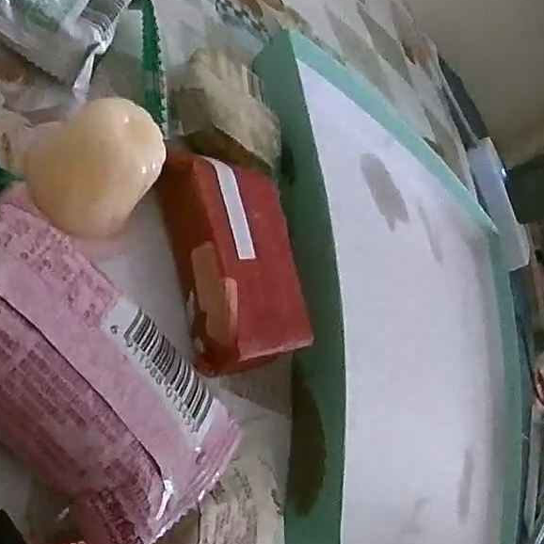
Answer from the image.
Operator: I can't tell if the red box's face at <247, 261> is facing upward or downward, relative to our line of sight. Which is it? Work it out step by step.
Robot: Normal (right, down, forward): [0.72, -0.24, -0.65]
Result: Upward.
